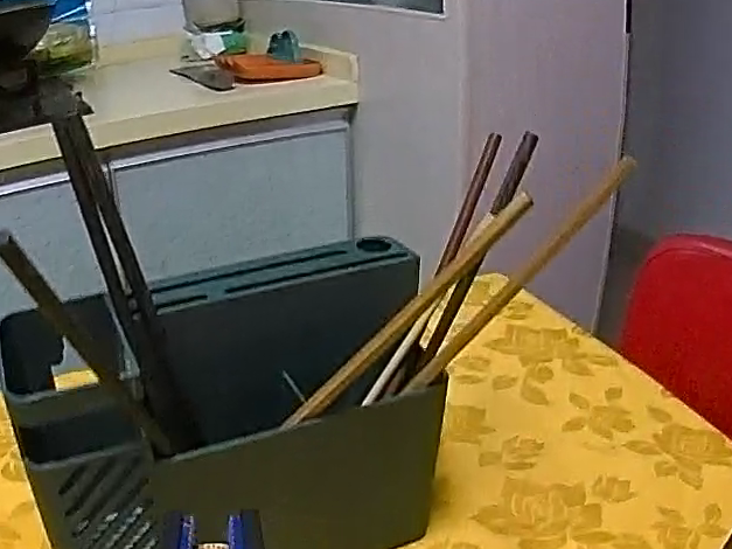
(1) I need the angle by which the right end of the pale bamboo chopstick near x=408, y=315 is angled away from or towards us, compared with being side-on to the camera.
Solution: towards us by 19°
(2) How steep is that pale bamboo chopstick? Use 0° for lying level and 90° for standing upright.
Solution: 50°
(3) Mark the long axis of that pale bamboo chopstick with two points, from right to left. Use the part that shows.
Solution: x=527, y=195 and x=286, y=433
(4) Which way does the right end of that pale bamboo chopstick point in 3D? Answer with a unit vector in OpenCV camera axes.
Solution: x=0.66, y=-0.69, z=-0.32
